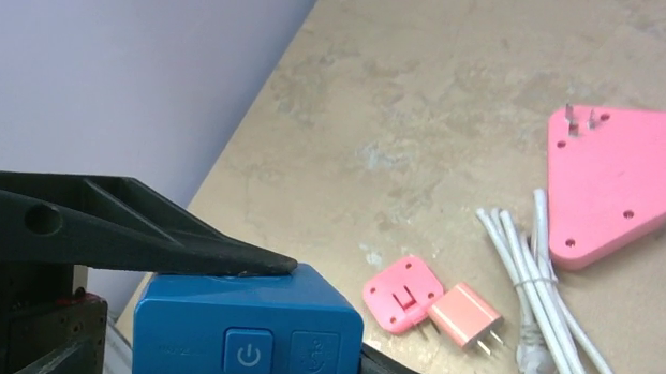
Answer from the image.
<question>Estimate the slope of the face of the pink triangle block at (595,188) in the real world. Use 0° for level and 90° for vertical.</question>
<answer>1 deg</answer>
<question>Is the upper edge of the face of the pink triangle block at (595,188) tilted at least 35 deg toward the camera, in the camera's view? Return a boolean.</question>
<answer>false</answer>
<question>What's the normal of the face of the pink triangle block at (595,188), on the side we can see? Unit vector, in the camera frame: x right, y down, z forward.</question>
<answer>[-0.39, -0.45, -0.80]</answer>
